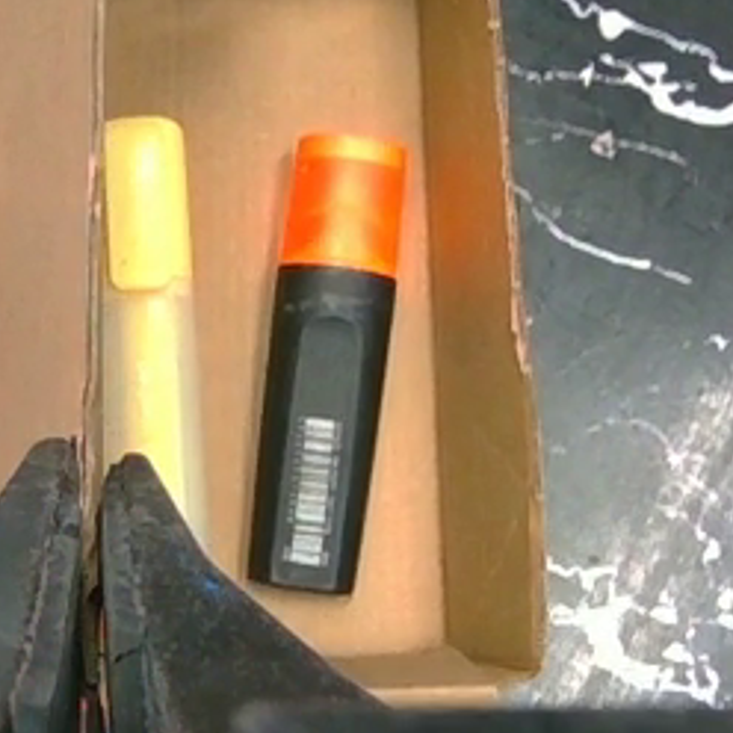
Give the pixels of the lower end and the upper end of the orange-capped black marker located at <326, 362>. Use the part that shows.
<303, 589> and <349, 136>
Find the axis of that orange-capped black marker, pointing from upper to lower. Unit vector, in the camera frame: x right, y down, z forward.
[-0.10, 0.99, -0.10]
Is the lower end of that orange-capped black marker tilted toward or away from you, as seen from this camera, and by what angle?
Toward by 6°
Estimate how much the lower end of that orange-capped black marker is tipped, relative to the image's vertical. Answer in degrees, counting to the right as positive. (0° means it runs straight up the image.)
-6
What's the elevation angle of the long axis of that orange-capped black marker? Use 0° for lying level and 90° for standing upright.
5°
